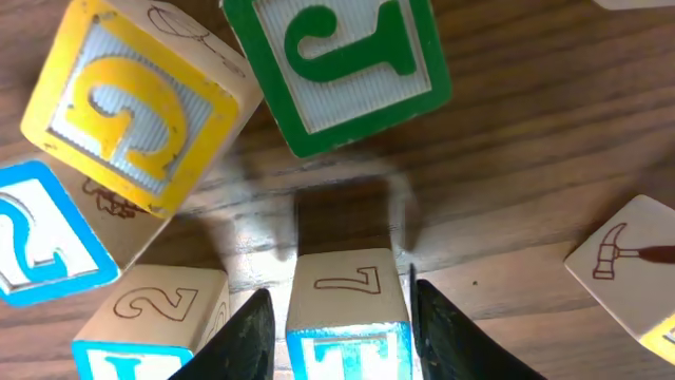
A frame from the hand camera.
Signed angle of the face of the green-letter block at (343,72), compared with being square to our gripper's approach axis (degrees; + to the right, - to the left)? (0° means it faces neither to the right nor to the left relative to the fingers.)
0
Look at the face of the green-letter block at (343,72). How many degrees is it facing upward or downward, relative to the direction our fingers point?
1 degree down.
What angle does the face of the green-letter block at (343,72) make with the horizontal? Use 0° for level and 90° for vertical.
2 degrees.
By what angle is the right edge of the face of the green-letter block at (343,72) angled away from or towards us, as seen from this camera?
1 degree away.
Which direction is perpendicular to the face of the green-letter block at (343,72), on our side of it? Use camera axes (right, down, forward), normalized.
[0.00, 0.44, -0.90]
